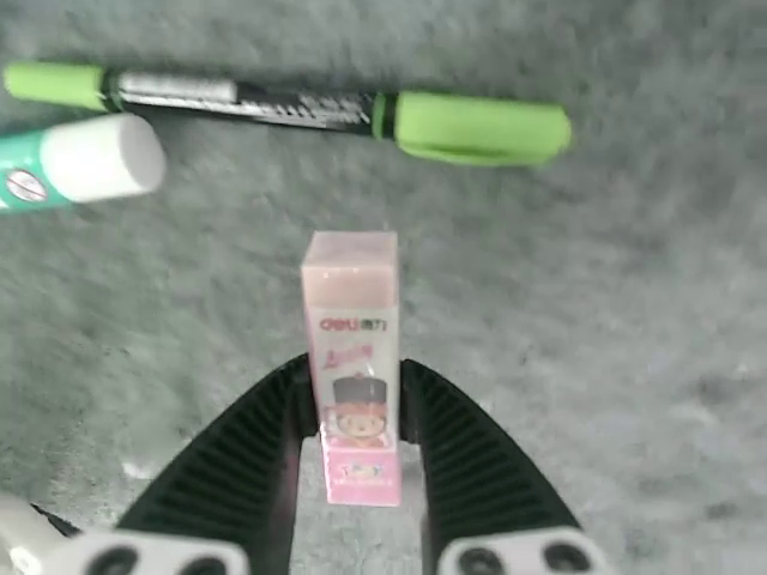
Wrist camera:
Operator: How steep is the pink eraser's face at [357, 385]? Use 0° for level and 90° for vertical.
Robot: 5°
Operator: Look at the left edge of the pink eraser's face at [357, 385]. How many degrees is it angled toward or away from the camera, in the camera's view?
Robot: 5° away
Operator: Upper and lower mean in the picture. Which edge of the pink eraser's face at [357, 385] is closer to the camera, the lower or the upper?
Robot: Upper
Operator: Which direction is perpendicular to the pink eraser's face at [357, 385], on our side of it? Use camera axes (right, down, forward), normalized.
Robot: (-0.03, 0.50, -0.87)
